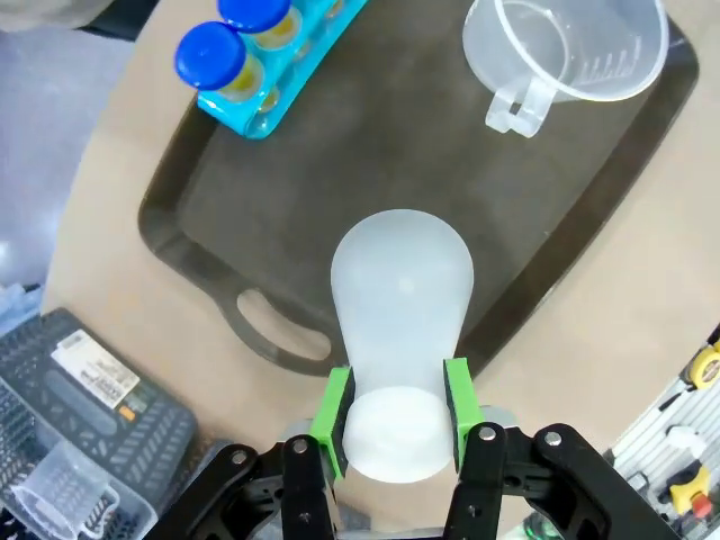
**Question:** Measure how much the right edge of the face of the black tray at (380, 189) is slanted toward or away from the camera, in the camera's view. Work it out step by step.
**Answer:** Normal (right, down, forward): [-0.08, 0.31, -0.95]
Result: 2° toward

